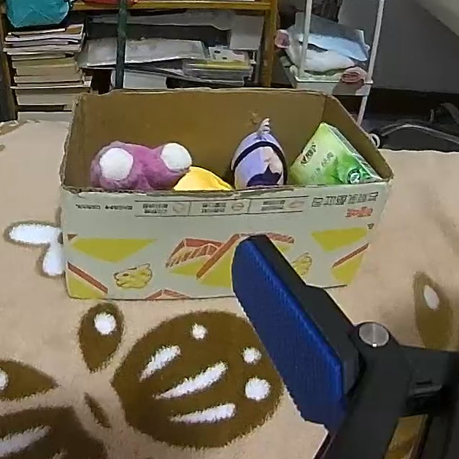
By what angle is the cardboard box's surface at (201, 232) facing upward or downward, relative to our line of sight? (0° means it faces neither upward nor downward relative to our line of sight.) down by 45 degrees
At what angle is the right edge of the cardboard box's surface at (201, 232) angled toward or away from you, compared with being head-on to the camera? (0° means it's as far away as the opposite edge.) away by 11 degrees
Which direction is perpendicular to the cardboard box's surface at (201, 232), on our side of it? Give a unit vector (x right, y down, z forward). [0.19, 0.69, -0.70]
